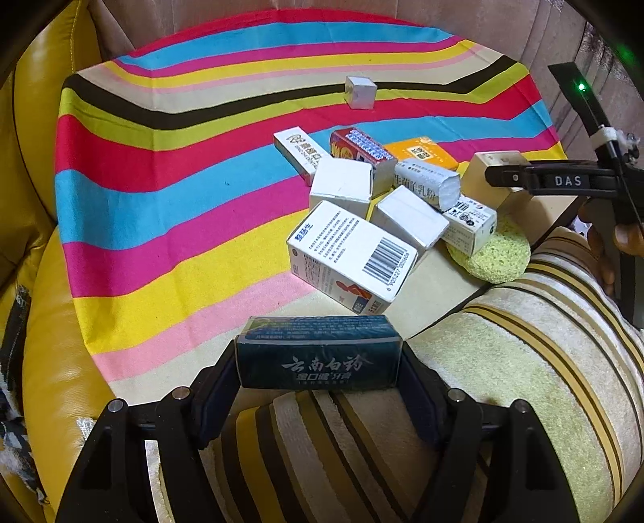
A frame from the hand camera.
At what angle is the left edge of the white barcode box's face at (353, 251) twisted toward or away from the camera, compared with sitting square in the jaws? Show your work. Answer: Normal (right, down, forward): [0.03, -0.47, -0.88]
Line between the fingertips: [1.00, 0.01, 0.03]
Result: 0 degrees
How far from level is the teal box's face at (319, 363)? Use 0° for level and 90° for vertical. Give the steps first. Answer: Normal (right, down, forward): [0.01, 0.06, -1.00]
Up: [0.04, -0.48, -0.87]
Result: 33 degrees
